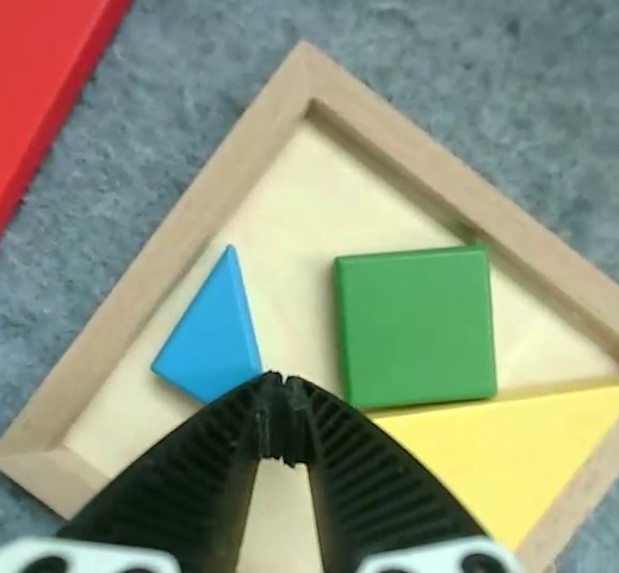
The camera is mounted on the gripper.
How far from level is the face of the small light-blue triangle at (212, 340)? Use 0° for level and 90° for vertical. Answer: 1°
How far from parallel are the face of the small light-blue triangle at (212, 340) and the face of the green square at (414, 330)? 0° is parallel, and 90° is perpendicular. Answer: 2°
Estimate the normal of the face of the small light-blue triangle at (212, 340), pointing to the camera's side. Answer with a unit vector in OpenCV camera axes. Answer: (-0.02, 0.01, -1.00)
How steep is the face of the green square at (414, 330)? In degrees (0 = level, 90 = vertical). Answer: 2°
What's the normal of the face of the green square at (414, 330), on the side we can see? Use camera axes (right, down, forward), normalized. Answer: (0.02, 0.01, -1.00)
